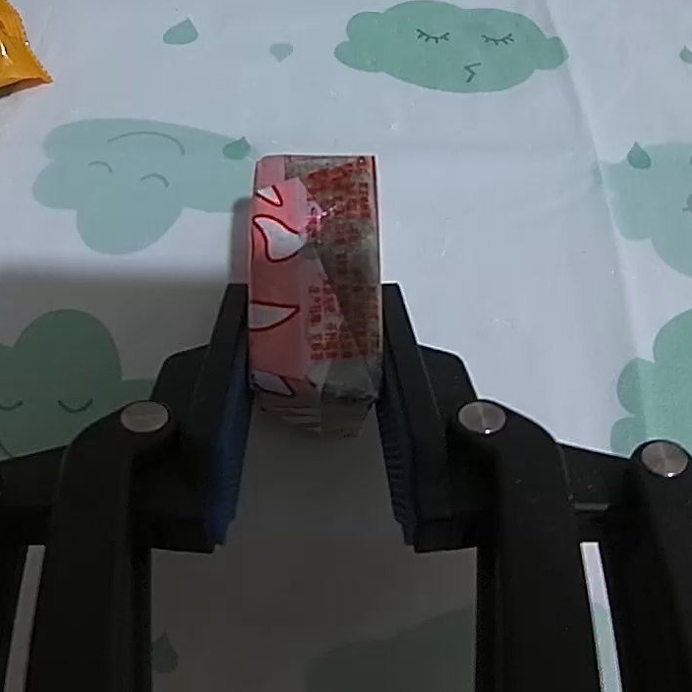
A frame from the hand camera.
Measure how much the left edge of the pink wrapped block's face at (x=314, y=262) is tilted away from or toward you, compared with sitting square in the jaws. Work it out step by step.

Normal (right, down, forward): [-0.03, -0.27, -0.96]
Line between the fingertips: [1.00, -0.01, 0.06]
Result: 5 deg away

